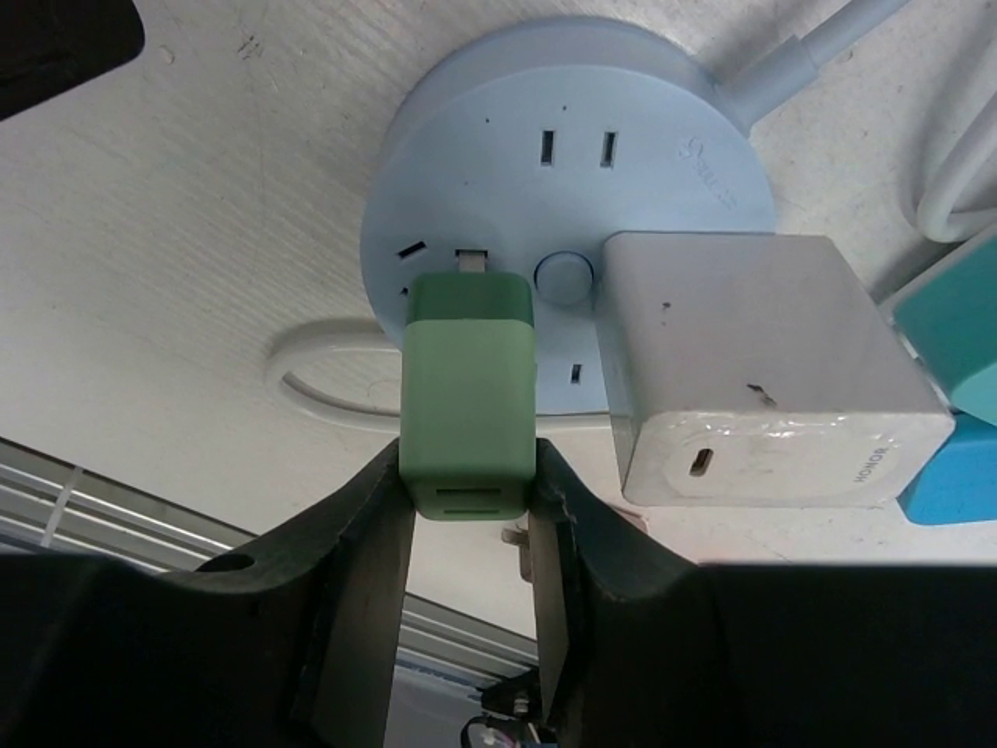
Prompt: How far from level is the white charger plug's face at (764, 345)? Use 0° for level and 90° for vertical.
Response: 89°

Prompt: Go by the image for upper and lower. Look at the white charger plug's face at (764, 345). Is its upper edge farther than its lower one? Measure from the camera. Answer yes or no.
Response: yes

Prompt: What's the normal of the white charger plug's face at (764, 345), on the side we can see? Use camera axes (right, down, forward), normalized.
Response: (-0.01, -0.70, -0.72)

